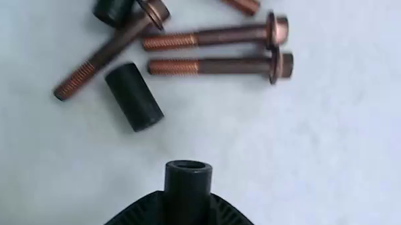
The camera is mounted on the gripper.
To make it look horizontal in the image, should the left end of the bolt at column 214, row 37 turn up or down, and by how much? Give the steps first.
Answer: Ends: left column 142, row 44; right column 288, row 30
Result: turn it up by 6 degrees
